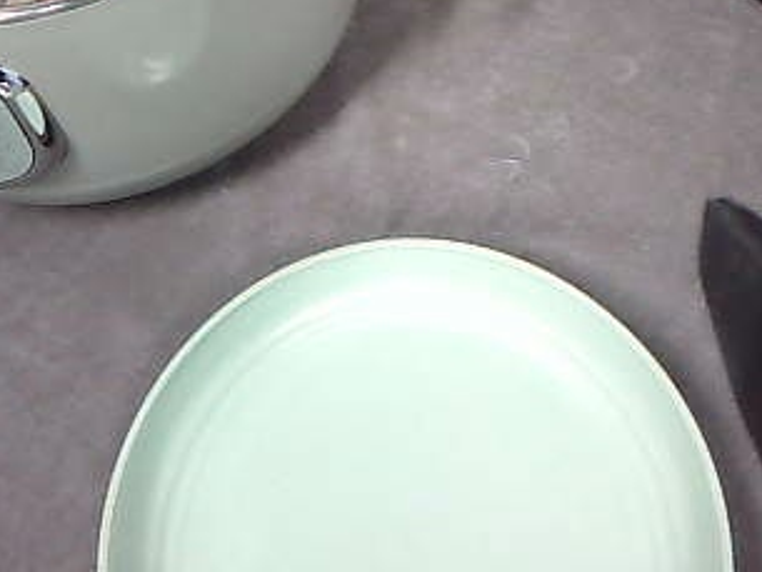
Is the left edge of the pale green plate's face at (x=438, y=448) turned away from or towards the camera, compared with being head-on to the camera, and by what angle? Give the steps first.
Normal (right, down, forward): (-0.10, -0.46, -0.88)
Result: 4 degrees away
